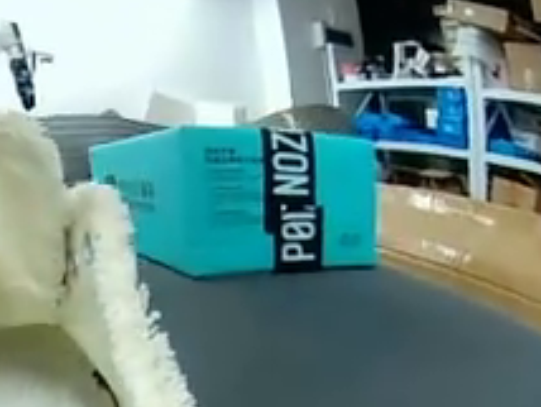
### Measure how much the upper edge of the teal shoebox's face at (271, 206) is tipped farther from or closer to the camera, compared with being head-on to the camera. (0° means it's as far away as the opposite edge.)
Closer to the camera by 5°

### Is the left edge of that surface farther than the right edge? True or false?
False

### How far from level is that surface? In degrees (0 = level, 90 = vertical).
89°

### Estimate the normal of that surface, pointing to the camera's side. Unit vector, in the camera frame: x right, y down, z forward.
[0.52, 0.08, -0.85]

